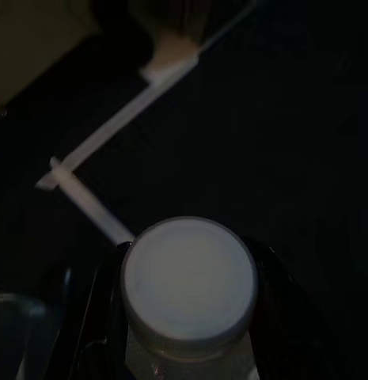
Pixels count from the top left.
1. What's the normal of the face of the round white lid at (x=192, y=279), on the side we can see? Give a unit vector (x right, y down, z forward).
[0.06, -0.59, -0.81]
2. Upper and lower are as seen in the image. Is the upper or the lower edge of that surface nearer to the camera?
lower
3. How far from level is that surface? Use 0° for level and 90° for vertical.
24°
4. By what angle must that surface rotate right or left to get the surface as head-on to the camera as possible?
turn it left by 5°
